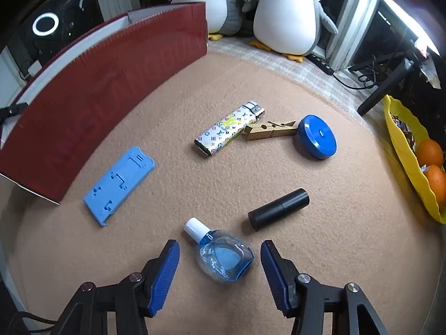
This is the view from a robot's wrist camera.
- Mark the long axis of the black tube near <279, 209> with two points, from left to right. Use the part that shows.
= <250, 223> and <308, 193>
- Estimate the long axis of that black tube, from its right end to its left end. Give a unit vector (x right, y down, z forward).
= x=-0.91, y=0.37, z=-0.21
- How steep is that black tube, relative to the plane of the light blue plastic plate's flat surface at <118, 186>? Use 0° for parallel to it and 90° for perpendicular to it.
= 5°
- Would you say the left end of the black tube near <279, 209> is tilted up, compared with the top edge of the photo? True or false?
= false
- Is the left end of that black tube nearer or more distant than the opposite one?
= nearer
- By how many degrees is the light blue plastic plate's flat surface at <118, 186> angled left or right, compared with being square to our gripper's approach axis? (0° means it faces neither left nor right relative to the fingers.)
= right by 5°
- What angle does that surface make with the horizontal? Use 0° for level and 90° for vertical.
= 4°
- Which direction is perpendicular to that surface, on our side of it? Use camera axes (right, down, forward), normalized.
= x=0.10, y=-0.48, z=-0.87
